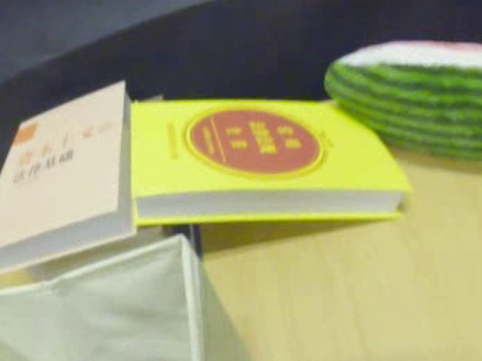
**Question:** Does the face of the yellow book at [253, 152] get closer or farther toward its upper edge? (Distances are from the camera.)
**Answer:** farther

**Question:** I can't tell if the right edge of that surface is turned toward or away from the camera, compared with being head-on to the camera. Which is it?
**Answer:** away

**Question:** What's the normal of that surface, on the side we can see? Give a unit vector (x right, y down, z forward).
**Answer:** [0.08, -0.77, -0.63]

